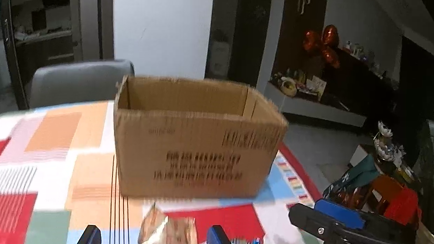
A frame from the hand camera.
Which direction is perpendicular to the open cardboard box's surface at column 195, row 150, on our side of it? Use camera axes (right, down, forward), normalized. [0.23, 0.50, -0.83]
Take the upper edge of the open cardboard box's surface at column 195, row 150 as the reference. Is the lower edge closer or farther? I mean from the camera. Farther.
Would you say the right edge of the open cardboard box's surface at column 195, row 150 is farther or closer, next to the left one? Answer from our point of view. Farther.
